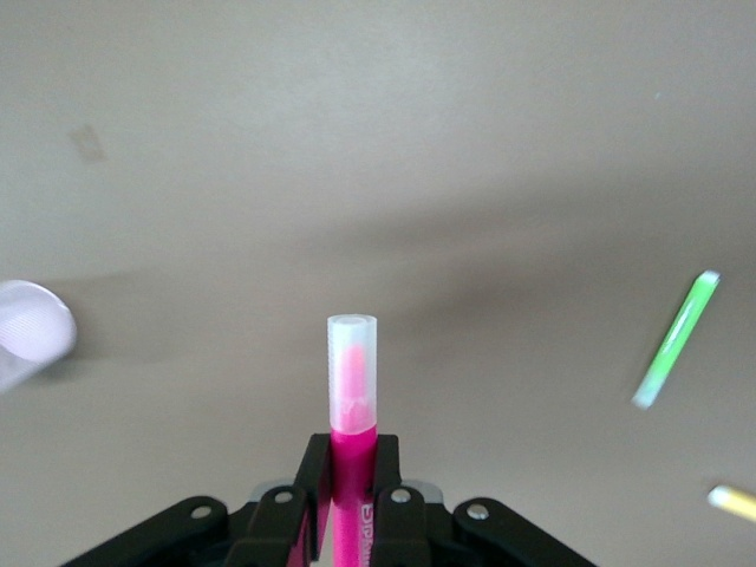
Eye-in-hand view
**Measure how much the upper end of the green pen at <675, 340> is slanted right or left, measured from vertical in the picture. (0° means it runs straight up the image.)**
28° right

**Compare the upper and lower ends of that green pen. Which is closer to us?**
upper

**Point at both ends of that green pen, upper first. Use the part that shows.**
<712, 270> and <639, 407>

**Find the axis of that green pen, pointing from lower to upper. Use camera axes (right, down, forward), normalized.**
[0.23, -0.91, -0.35]

